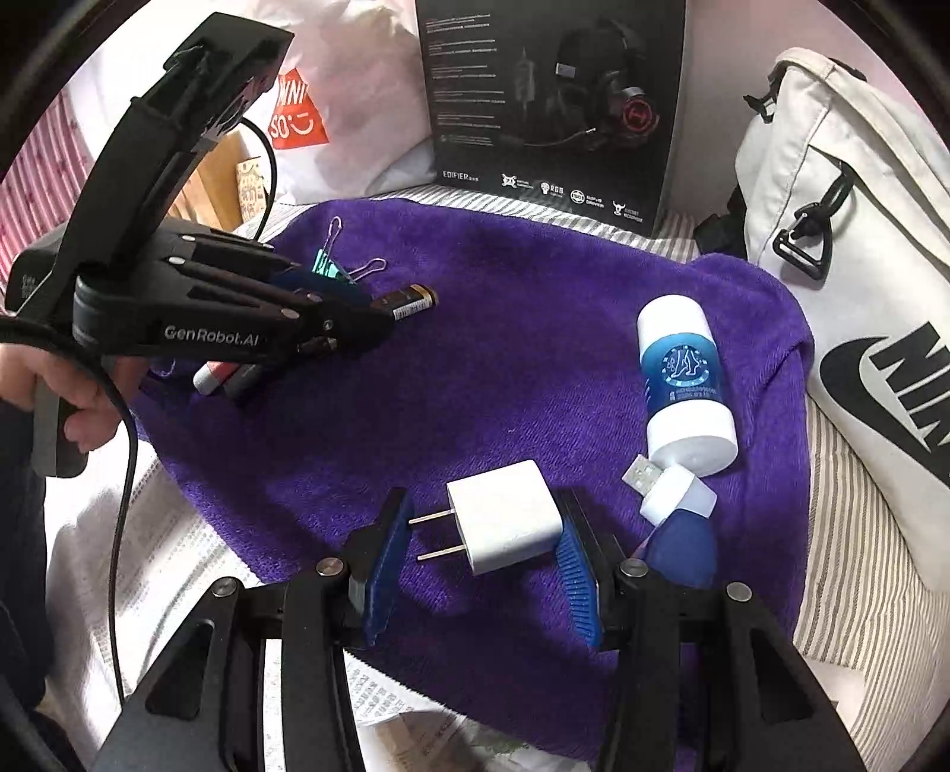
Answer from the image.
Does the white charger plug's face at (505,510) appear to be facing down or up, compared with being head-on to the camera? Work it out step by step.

Normal (right, down, forward): x=-0.04, y=-0.63, z=-0.78
Result: up

